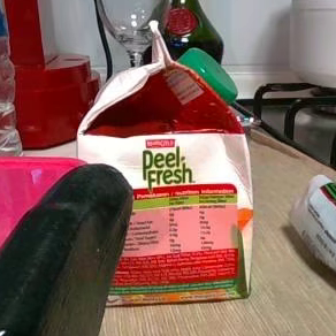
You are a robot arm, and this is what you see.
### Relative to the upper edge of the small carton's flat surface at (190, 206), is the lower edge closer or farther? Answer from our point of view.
Farther.

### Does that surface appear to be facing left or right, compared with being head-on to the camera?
Right.

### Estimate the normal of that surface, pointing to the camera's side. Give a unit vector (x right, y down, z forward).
[0.11, 0.18, -0.98]

